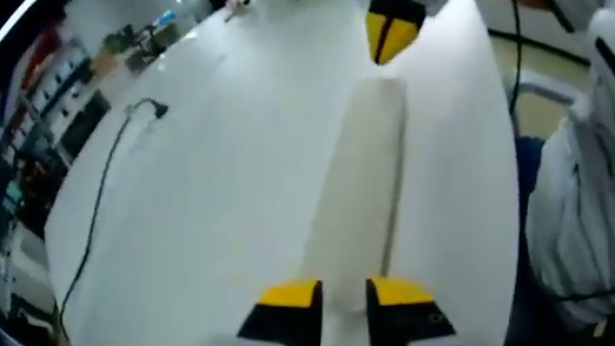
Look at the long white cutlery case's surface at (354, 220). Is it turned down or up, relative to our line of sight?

Up.

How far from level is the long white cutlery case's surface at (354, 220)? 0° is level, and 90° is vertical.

1°.

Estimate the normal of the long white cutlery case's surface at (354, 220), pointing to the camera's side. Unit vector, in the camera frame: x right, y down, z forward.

(-0.28, -0.57, -0.77)

